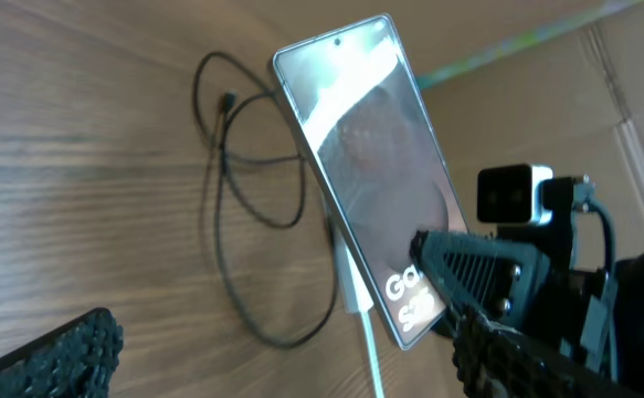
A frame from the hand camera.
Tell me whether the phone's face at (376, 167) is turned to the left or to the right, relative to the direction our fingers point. Right
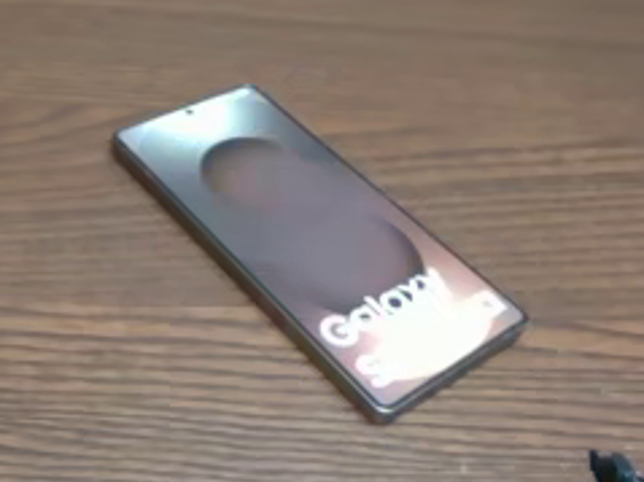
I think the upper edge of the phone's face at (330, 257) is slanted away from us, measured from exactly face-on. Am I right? Yes
